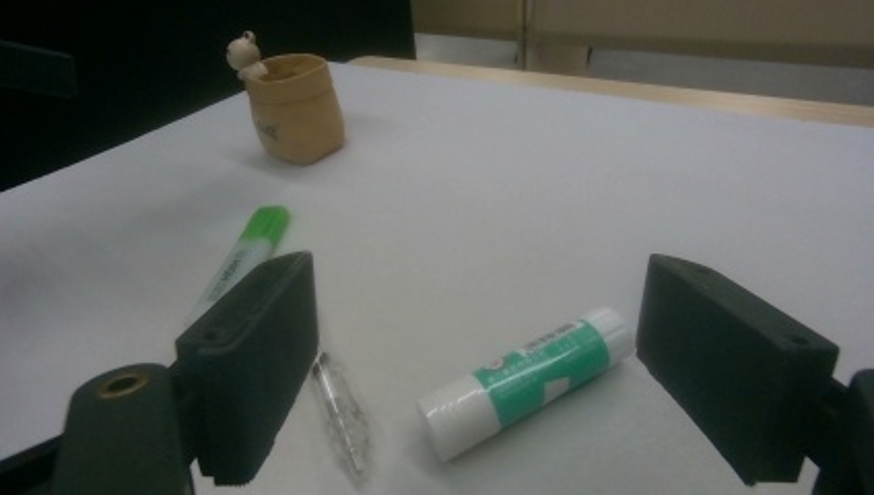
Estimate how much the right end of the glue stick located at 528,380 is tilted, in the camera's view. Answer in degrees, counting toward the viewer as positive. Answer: -20
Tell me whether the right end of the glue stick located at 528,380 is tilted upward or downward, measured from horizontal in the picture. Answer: up
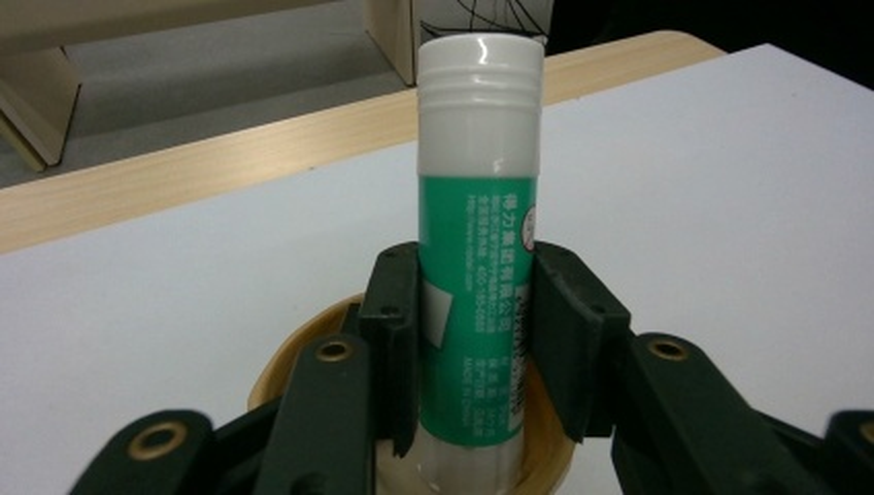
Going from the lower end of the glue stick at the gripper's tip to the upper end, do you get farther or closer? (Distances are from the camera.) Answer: closer
